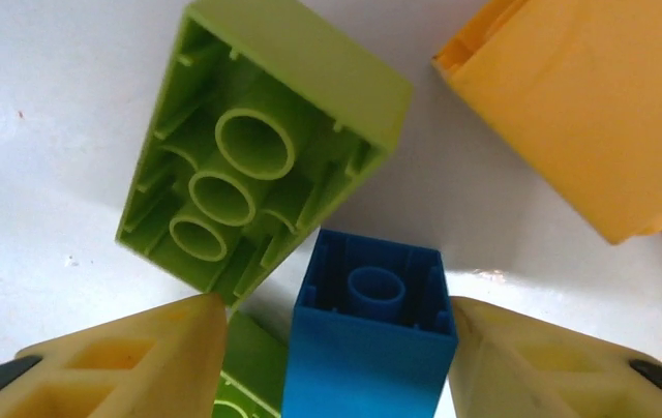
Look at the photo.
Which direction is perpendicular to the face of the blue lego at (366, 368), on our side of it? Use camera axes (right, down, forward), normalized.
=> [-0.16, 0.43, -0.89]
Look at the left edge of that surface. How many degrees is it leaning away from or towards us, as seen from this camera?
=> Away by 7°
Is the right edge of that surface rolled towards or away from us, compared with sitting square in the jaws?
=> Towards
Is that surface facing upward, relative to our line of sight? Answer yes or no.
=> No
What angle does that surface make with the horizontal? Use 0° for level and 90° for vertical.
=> 1°
